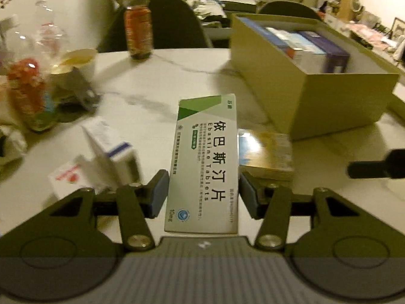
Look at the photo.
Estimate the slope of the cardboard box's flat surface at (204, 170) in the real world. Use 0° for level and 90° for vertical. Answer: 21°
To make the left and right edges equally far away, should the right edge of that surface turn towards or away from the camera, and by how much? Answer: turn it 16° away from the camera
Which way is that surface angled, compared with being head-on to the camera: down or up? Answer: up
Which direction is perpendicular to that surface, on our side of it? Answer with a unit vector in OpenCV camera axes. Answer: x=-0.26, y=-0.46, z=-0.85
